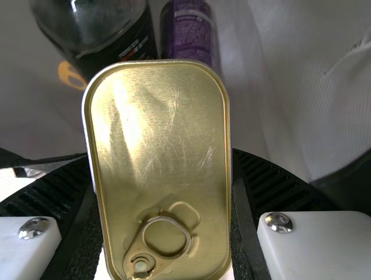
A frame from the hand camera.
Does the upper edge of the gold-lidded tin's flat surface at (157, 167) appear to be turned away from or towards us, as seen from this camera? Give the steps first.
Normal (right, down, forward): (0.10, 0.12, -0.99)
Result: Towards

